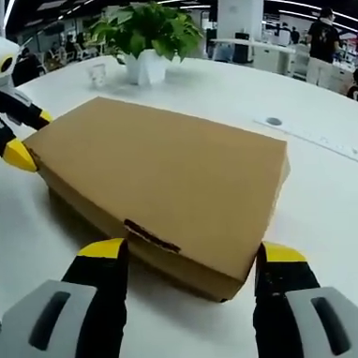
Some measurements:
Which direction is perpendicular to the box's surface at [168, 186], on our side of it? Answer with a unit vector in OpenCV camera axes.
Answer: x=-0.05, y=-0.71, z=-0.70
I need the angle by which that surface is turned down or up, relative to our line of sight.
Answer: up by 44 degrees
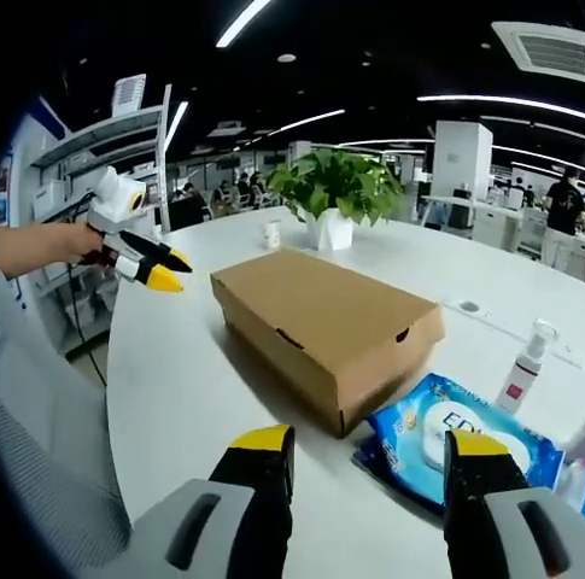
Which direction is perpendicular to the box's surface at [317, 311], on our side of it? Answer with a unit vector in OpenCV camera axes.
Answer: x=-0.10, y=-0.90, z=-0.43
